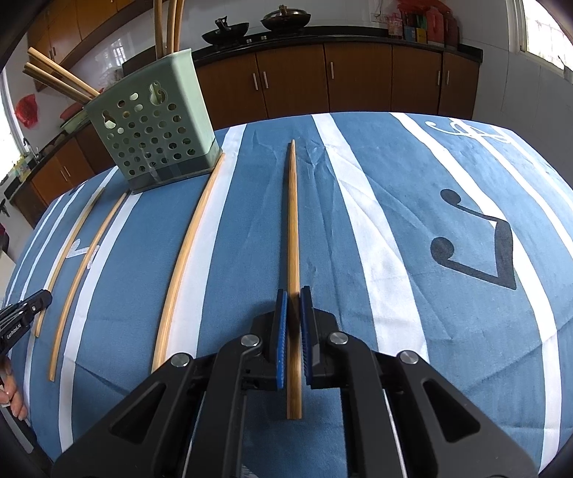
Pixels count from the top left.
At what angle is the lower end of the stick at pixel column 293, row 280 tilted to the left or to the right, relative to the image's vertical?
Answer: To the right by 1 degree.
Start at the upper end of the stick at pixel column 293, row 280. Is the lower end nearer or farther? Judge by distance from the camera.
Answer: Nearer.
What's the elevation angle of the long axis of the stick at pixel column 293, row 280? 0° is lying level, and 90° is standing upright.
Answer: 0 degrees.
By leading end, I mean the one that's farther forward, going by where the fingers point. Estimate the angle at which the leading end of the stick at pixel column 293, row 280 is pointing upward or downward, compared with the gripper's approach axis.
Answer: Upward by 35 degrees.
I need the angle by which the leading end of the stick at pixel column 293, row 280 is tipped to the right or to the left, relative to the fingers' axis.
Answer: To the left by 1 degree.
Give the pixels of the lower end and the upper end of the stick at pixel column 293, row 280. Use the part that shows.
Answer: column 295, row 419 and column 292, row 139
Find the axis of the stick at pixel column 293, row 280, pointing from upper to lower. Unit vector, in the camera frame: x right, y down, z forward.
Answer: (-0.01, 0.77, -0.64)
